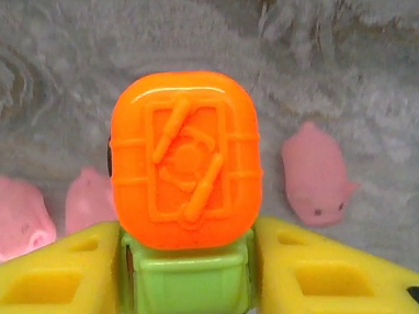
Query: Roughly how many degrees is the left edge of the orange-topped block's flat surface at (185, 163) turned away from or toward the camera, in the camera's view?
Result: 2 deg toward the camera.
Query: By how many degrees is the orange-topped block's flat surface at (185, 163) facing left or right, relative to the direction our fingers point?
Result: 2 deg right.
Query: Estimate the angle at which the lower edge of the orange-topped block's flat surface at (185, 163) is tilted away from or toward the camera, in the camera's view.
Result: 4 deg away from the camera.
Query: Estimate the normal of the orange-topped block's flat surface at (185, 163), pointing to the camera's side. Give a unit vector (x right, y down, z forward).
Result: x=0.09, y=0.05, z=-0.99
